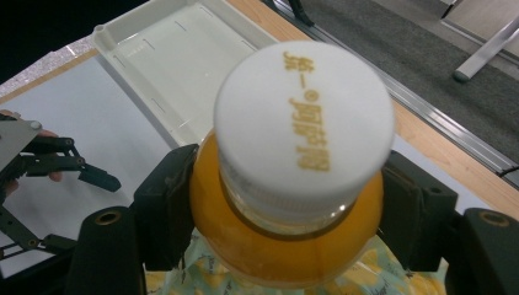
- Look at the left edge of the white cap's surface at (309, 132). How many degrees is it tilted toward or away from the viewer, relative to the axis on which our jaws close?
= 0°.
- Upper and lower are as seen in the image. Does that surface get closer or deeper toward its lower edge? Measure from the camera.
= Closer.
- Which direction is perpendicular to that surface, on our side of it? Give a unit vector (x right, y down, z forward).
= x=0.02, y=-0.39, z=-0.92
